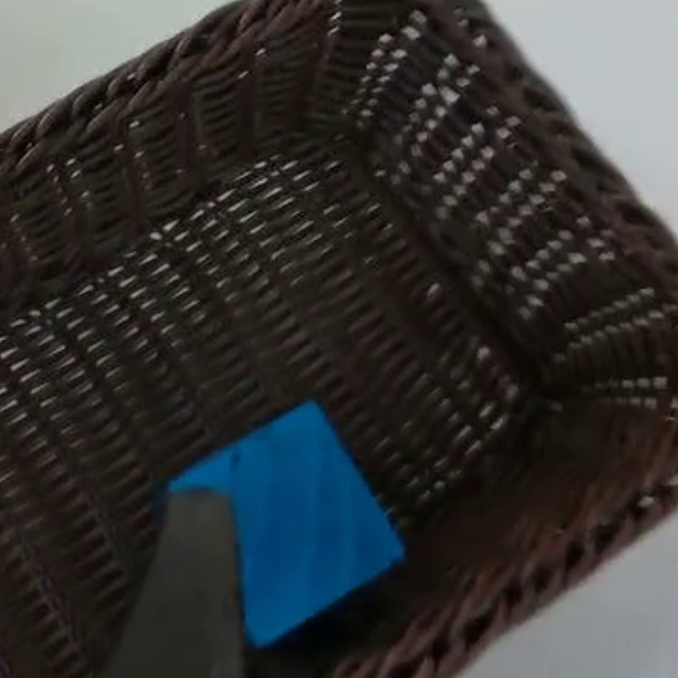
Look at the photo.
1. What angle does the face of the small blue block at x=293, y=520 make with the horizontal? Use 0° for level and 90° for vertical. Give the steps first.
Normal (right, down, forward): (0.13, -0.48, -0.87)
Up: (0.14, -0.39, -0.91)
Result: 6°
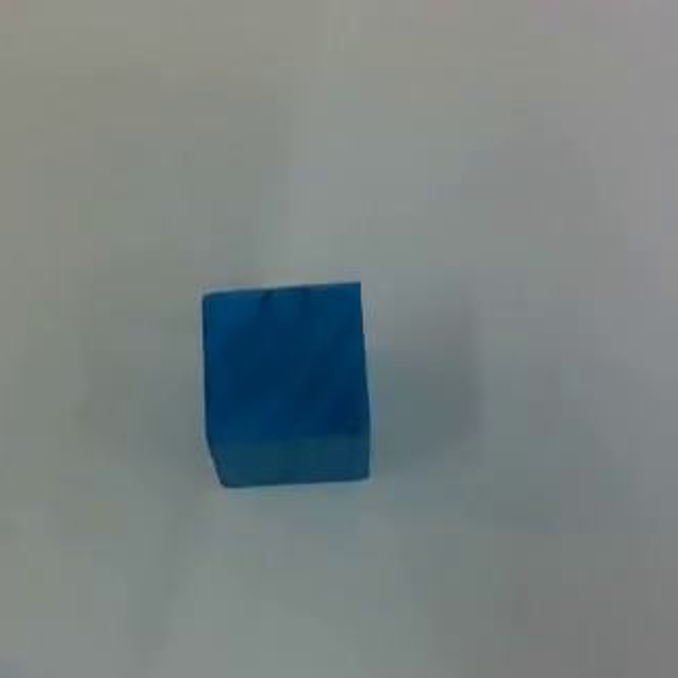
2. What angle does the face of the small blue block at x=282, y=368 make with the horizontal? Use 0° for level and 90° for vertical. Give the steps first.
Normal (right, down, forward): (0.00, -0.43, -0.90)
Up: (-0.01, -0.43, -0.90)
Result: 1°
